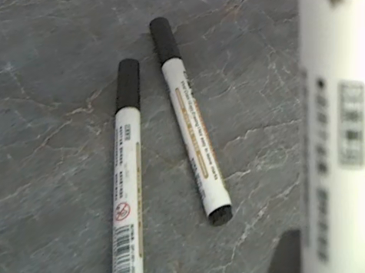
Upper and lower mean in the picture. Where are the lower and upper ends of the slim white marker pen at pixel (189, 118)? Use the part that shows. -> (223, 223) and (156, 18)
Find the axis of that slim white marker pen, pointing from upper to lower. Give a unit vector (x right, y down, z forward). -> [0.31, 0.84, -0.44]
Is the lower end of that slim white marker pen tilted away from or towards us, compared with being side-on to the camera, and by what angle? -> towards by 28 degrees
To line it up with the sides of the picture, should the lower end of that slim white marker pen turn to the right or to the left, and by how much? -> turn it left by 18 degrees
